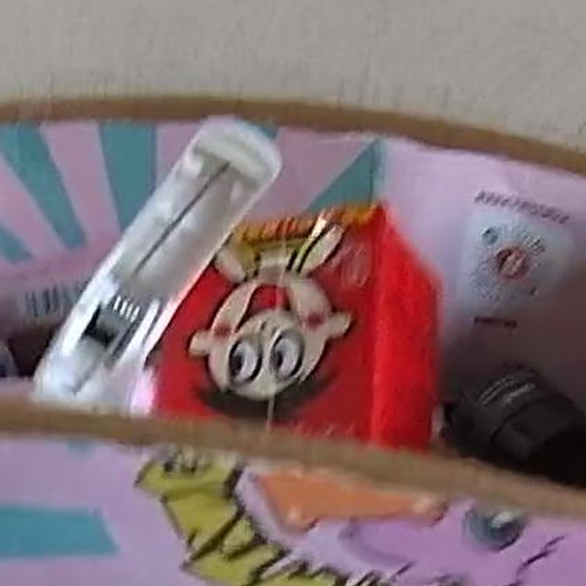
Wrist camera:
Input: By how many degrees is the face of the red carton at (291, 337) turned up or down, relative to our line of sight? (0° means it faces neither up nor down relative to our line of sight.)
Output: up by 29 degrees
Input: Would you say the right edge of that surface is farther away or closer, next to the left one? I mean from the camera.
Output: closer
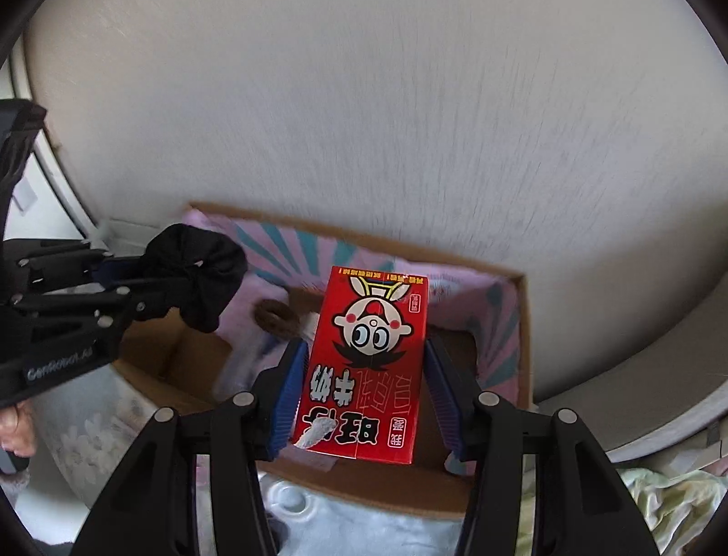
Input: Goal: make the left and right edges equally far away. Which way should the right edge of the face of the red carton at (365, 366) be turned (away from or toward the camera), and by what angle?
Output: turn it away from the camera by 1 degree
